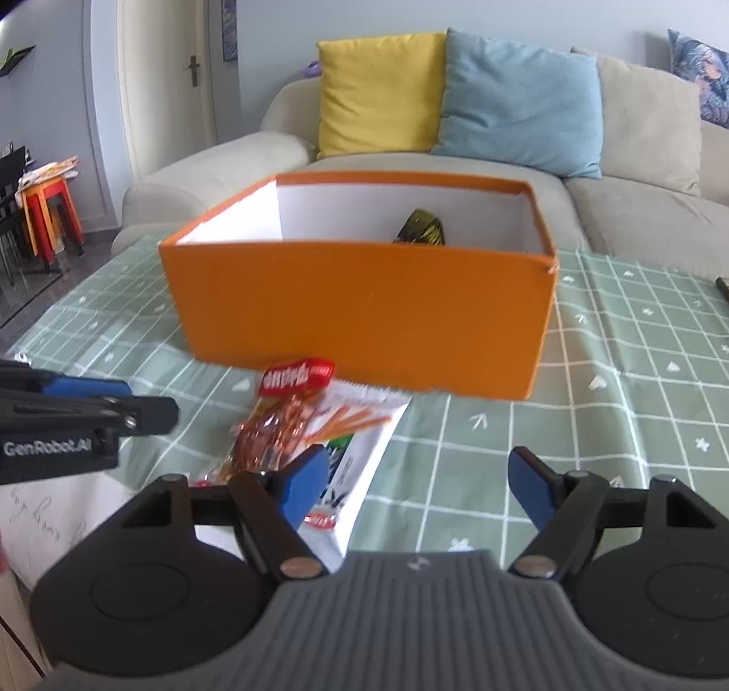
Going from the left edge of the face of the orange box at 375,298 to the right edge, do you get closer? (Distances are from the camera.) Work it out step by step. Normal (right, down, forward): x=-0.26, y=0.60, z=-0.76
Result: yes
